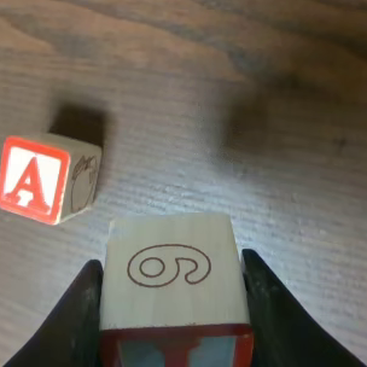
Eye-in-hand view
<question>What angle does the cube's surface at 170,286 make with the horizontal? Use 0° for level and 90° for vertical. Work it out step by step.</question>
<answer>Normal (right, down, forward): (-0.03, -0.77, -0.64)
Up: (-0.22, 0.15, -0.96)
Result: 59 degrees</answer>
